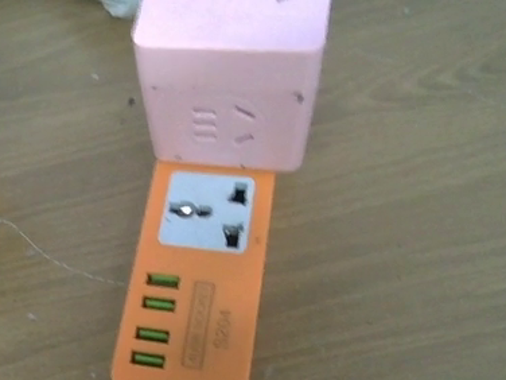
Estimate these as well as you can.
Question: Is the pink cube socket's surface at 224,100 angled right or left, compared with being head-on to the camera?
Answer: left

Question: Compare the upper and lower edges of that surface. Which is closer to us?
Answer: upper

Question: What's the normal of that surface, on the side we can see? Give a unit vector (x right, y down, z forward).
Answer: x=-0.09, y=0.80, z=-0.60

